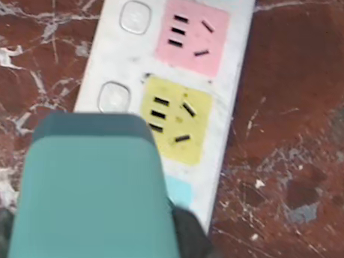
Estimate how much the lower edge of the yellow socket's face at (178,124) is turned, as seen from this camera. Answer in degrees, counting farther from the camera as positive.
1
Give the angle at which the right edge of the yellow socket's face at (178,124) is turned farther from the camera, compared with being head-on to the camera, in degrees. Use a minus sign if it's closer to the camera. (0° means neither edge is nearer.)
6
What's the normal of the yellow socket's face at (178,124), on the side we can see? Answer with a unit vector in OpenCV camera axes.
(0.10, 0.03, -0.99)
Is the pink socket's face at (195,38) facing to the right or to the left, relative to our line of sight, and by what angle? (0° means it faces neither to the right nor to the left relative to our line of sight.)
8 deg right.
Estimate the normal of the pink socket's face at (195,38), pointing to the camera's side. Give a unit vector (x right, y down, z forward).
(0.10, 0.03, -0.99)
